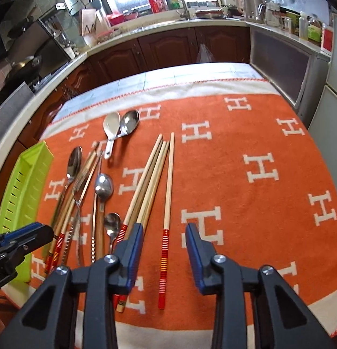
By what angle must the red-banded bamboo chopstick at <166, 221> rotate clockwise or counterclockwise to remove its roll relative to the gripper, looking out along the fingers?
turn it counterclockwise by 5 degrees

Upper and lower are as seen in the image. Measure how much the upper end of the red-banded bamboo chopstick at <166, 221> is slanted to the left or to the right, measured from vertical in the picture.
to the right by 4 degrees

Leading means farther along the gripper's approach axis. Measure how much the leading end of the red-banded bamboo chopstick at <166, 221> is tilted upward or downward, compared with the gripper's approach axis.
upward by 46 degrees

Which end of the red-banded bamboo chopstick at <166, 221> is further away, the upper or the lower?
the upper end

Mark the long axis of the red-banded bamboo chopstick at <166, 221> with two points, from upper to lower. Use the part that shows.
<172, 132> and <160, 309>

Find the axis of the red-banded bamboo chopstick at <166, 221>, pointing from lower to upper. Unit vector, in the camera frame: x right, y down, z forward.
(0.06, -0.84, 0.54)

